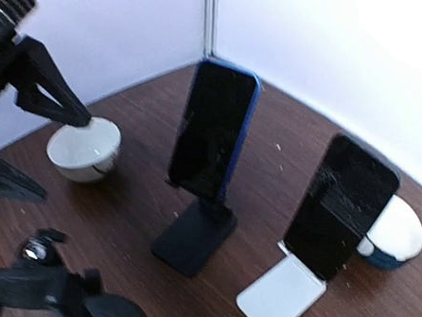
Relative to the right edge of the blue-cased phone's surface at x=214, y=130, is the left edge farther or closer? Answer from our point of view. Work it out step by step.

Normal (right, down, forward): [-0.50, 0.17, -0.85]
Result: farther

